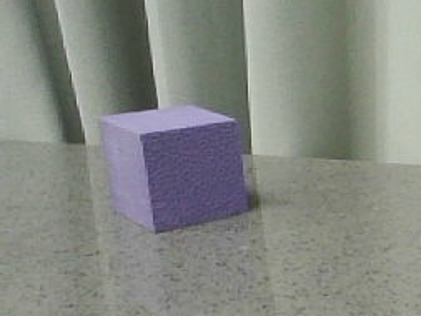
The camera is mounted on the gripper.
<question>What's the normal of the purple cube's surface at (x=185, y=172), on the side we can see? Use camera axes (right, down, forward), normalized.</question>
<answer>(0.48, 0.15, -0.87)</answer>
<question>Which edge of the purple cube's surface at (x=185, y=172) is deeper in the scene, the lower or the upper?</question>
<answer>lower</answer>
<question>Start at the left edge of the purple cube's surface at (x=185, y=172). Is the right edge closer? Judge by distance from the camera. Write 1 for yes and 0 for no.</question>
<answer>0</answer>
